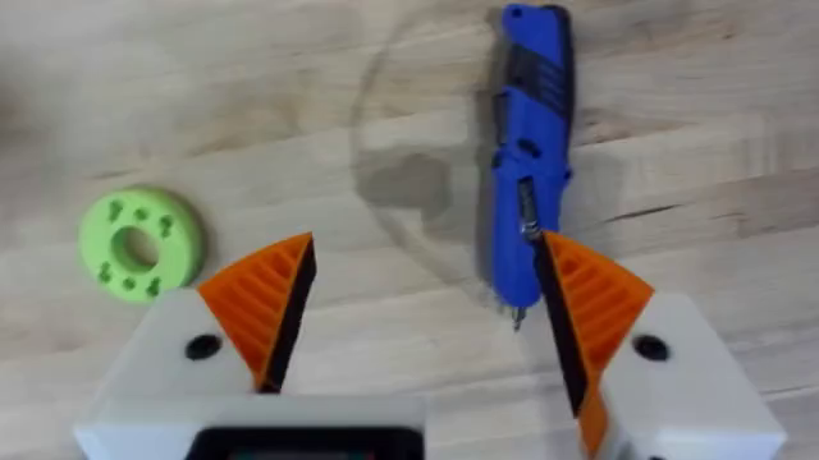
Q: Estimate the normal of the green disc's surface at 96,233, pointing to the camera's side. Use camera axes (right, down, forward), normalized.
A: [-0.07, 0.26, -0.96]
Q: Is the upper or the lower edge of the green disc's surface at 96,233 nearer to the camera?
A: the upper edge
